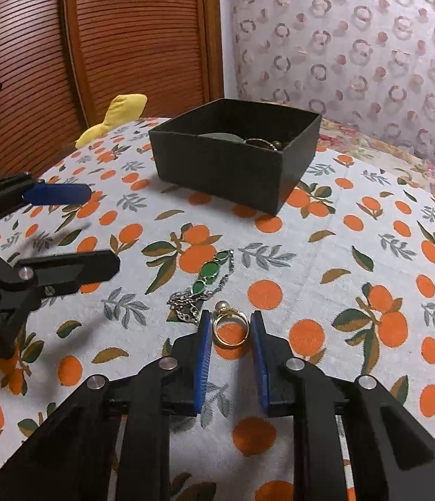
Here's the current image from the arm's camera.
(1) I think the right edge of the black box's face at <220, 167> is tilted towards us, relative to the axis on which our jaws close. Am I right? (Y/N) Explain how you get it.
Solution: Normal (right, down, forward): x=-0.53, y=0.68, z=-0.51
Line between the fingertips: x=1.00, y=0.00, z=-0.05
Result: Y
